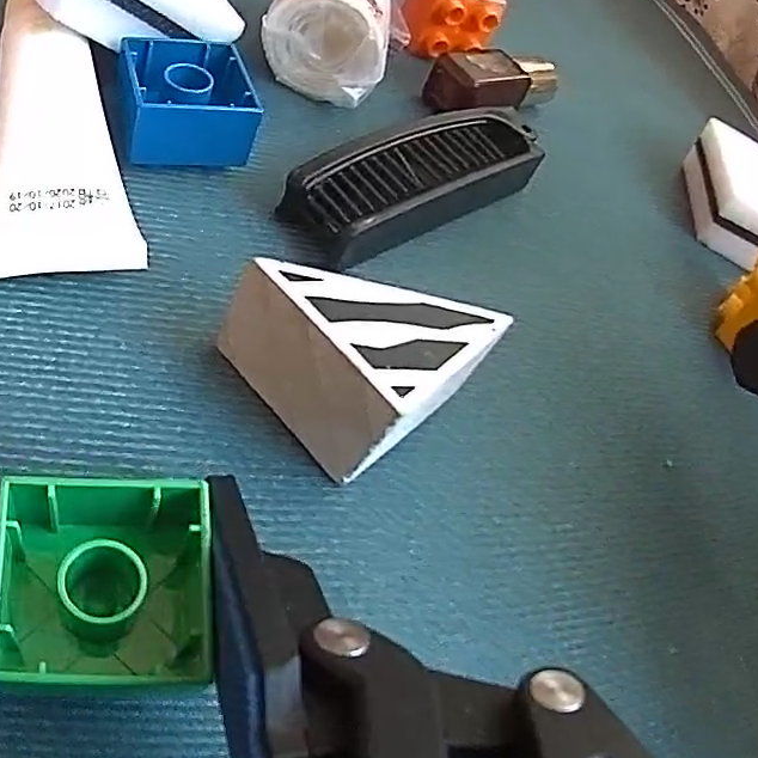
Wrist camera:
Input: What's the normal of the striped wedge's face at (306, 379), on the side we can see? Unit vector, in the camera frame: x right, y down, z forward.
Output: [-0.60, 0.44, -0.67]
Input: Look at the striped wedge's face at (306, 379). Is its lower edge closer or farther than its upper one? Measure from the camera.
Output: farther
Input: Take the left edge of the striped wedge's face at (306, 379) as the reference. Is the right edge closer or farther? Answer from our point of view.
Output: closer
